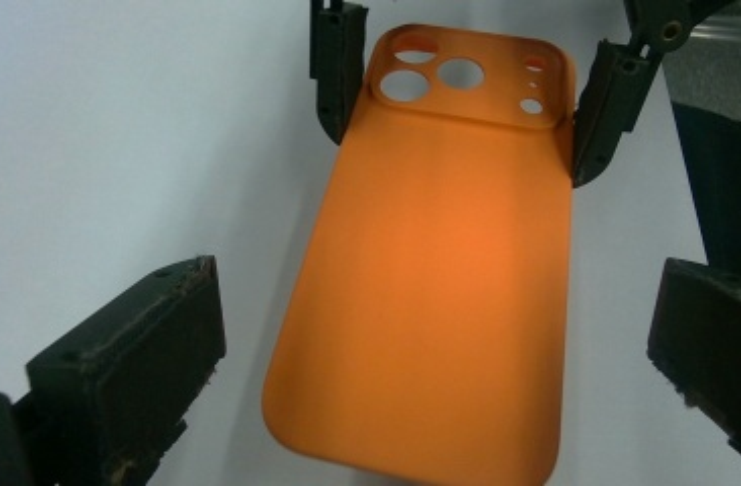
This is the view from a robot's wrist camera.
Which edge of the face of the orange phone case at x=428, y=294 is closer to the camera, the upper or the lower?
Lower
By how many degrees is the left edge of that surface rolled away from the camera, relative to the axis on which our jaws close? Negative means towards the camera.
0
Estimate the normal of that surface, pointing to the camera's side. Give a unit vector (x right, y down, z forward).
(-0.05, -0.42, -0.91)
